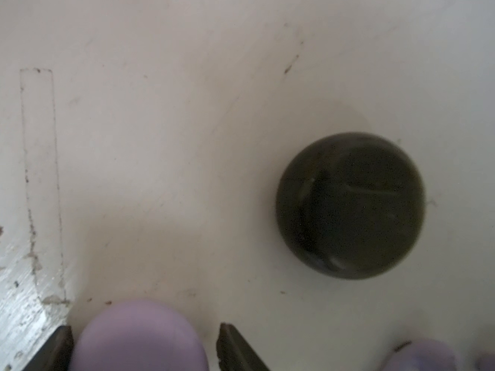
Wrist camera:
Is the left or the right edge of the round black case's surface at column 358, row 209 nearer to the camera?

The left edge

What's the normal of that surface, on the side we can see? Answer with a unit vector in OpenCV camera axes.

(0.42, 0.01, -0.91)

